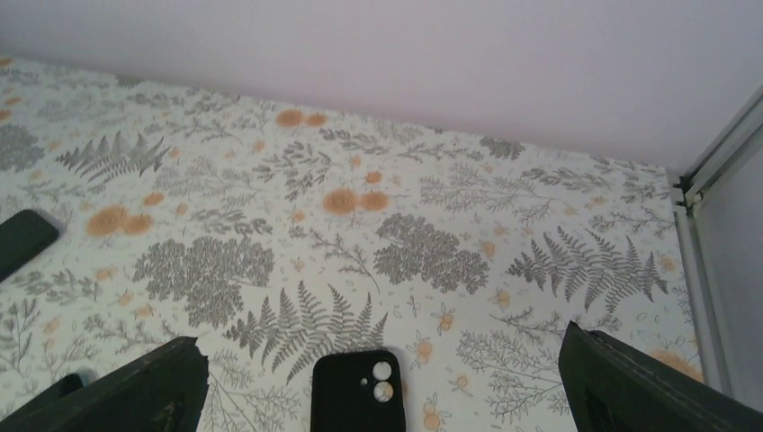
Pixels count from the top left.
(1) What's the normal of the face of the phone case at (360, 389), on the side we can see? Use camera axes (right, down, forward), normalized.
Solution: x=-0.02, y=-0.61, z=-0.79
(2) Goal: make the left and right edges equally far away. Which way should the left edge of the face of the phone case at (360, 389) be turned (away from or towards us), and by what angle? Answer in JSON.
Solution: {"turn": "towards", "degrees": 4}
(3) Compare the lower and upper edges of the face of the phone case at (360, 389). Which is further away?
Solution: The upper edge
